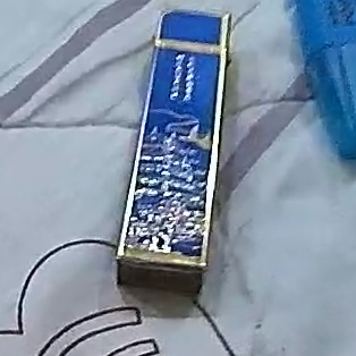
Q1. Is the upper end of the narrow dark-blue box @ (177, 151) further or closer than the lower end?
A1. Further

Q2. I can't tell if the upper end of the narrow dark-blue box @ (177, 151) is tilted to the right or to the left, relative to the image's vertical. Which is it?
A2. Right

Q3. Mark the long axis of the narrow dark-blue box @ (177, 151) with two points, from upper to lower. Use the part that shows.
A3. (196, 10) and (156, 291)

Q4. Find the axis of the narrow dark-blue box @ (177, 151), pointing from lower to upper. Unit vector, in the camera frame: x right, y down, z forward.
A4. [0.11, -0.85, 0.52]

